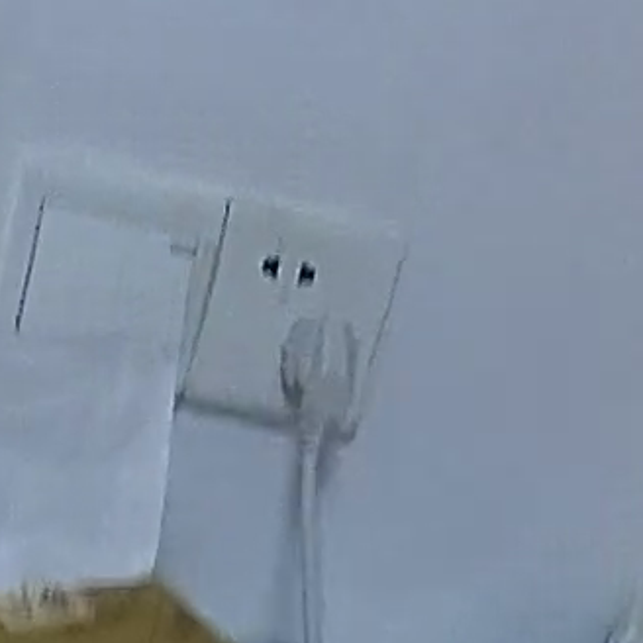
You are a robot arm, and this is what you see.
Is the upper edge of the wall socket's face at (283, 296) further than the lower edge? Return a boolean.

False

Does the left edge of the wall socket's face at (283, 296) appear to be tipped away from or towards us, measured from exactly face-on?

Towards

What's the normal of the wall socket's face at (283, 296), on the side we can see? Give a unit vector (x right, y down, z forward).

x=0.38, y=0.29, z=-0.88

